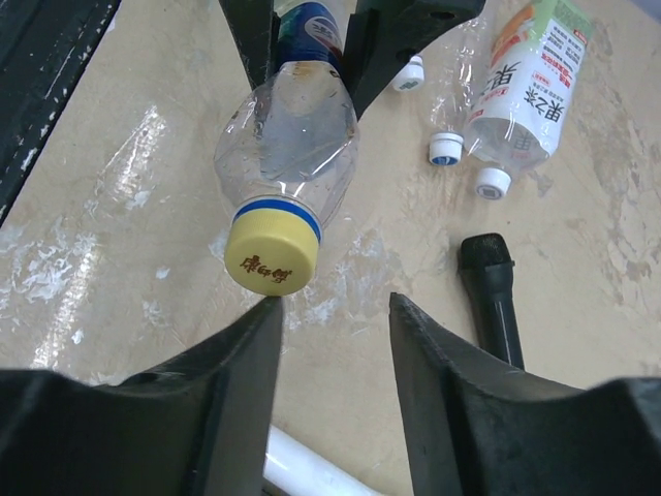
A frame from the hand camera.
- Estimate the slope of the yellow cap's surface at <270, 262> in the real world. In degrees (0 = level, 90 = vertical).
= 54 degrees.
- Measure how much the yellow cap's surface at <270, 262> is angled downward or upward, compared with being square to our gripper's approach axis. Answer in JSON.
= {"direction": "up", "degrees": 9}
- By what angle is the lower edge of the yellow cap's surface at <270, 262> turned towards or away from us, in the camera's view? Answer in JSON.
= {"direction": "away", "degrees": 43}
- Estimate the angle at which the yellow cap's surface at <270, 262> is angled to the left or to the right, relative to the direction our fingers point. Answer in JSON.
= {"direction": "left", "degrees": 2}
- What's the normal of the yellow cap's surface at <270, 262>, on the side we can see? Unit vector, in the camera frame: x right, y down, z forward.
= [-0.05, 0.65, -0.76]
